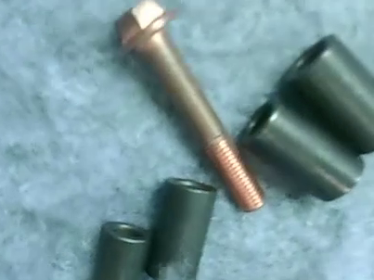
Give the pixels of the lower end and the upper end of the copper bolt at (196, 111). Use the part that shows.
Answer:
(258, 208) and (130, 8)
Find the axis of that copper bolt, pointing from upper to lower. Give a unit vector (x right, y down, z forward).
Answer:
x=0.54, y=0.80, z=0.27
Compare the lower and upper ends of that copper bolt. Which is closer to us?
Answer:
Upper
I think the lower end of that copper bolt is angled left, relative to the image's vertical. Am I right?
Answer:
No
